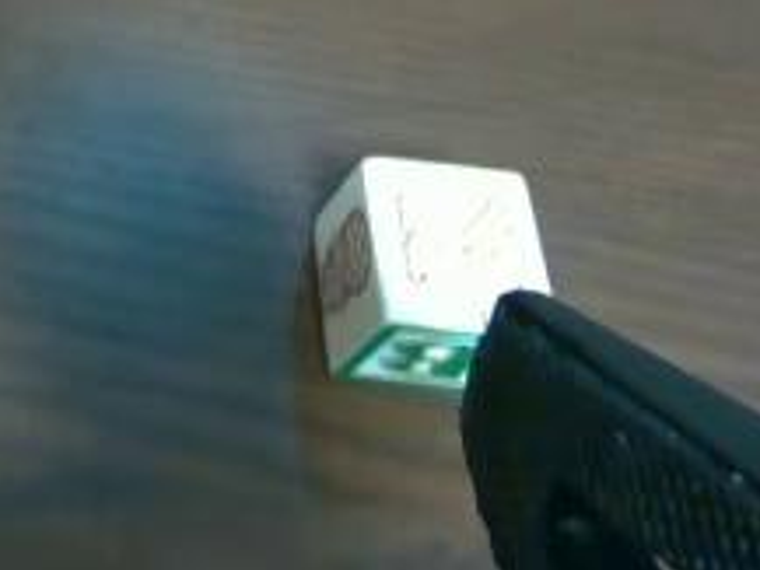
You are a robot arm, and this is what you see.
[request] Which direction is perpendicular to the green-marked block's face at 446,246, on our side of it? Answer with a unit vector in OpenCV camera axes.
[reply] (0.33, -0.34, -0.88)
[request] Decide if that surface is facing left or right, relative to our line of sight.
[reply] Right
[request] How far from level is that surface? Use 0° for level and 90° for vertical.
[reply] 4°
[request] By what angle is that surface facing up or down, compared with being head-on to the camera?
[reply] Up by 23°
